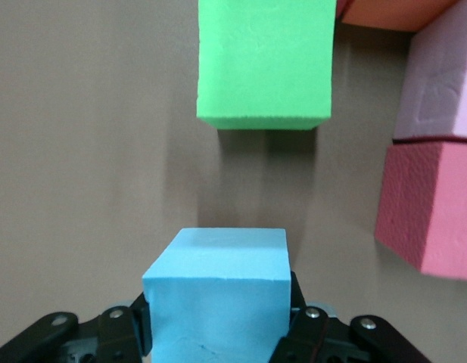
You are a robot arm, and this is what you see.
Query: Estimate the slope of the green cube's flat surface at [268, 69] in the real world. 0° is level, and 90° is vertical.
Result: 1°.
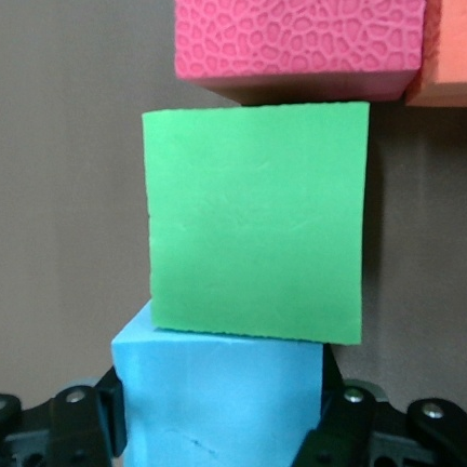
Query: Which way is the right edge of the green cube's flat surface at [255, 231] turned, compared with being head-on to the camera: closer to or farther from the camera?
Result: Closer.
